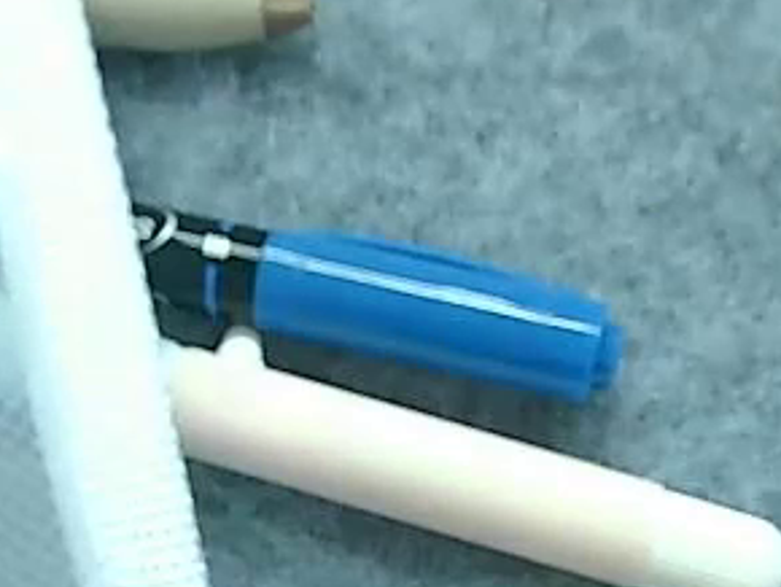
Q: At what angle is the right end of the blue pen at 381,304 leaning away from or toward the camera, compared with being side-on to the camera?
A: Toward by 8 degrees.
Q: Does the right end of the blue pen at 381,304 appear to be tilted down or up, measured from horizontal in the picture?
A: Down.
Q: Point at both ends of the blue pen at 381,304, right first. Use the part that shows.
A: 621,351 and 129,254
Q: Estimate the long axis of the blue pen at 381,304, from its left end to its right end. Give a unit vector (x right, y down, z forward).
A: [0.98, 0.18, -0.12]
